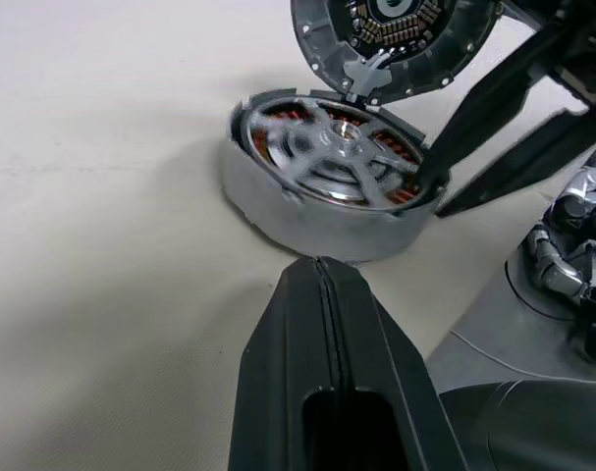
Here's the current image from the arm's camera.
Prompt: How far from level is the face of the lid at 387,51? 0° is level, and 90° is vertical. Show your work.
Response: Normal (right, down, forward): [-0.37, 0.71, -0.60]
Up: [0.21, -0.68, -0.71]
Result: 82 deg

